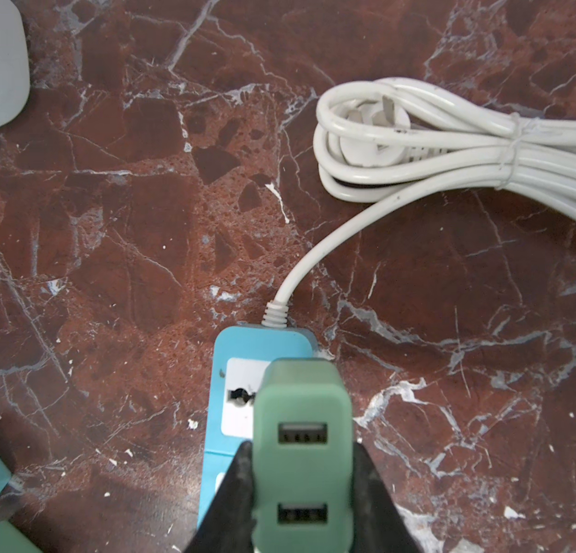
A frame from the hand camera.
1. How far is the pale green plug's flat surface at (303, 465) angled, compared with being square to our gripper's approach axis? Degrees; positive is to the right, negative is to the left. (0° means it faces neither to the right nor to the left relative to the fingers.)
1
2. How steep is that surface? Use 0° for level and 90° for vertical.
9°
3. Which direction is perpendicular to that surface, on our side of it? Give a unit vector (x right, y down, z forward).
[-0.01, -0.11, -0.99]
